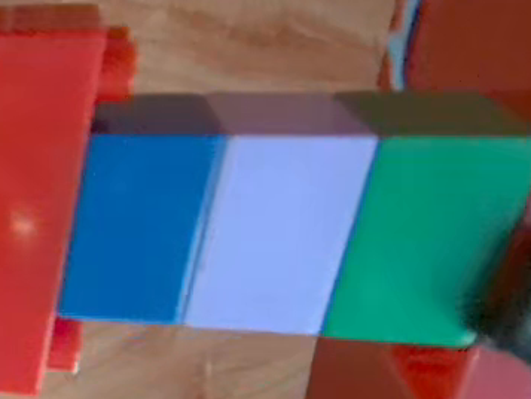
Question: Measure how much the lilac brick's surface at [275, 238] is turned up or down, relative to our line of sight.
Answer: Down by 21 degrees.

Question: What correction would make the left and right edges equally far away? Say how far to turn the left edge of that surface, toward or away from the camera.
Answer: Turn it away from the camera by 14 degrees.

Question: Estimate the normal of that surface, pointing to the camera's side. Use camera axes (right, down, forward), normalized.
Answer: x=0.22, y=0.32, z=-0.92

